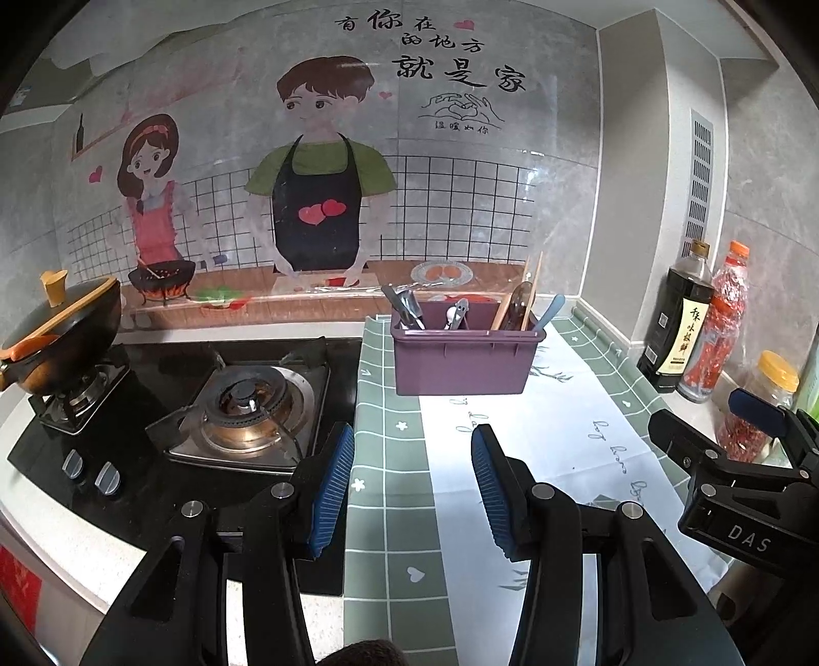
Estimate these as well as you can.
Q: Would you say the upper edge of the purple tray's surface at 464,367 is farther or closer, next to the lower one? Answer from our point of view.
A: Closer
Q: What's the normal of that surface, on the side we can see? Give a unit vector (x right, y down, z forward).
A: (0.01, 0.57, -0.82)
